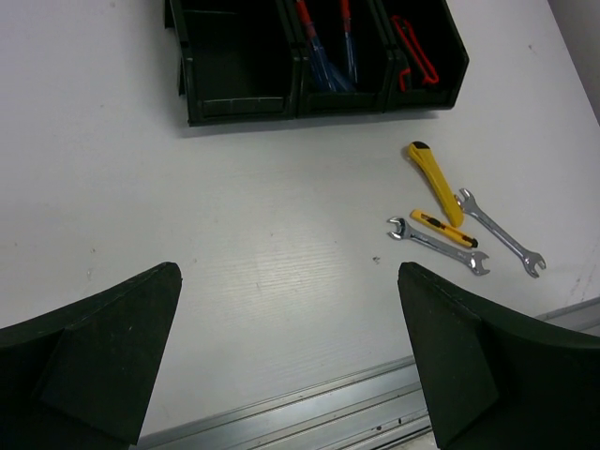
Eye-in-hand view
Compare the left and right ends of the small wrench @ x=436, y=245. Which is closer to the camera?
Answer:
the left end
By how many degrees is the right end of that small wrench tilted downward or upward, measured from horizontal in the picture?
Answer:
23° downward
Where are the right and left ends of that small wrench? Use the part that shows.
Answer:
x=491, y=268 and x=387, y=223
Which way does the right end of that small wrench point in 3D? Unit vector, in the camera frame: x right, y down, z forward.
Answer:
(0.91, 0.36, 0.22)
